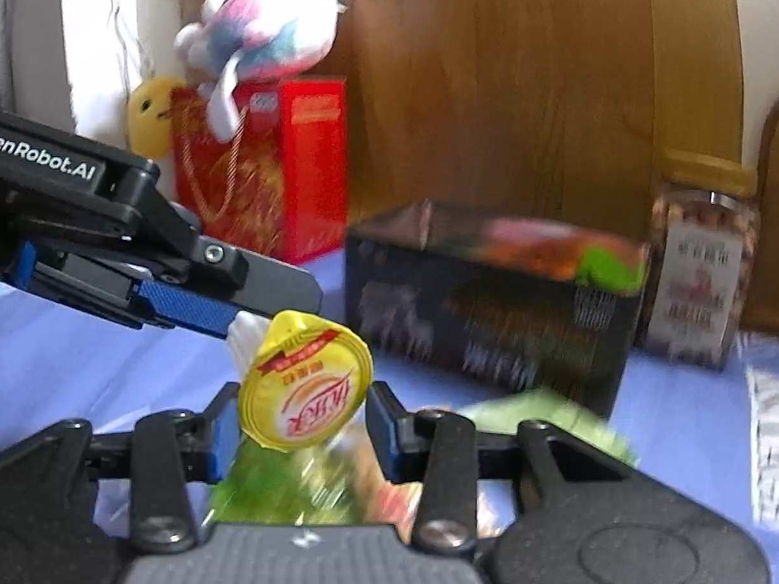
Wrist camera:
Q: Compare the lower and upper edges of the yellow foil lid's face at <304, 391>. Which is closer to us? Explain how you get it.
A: Normal (right, down, forward): x=0.48, y=0.27, z=-0.83
Result: upper
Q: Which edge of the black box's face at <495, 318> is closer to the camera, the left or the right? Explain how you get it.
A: Normal (right, down, forward): x=-0.54, y=0.28, z=-0.79
Result: right
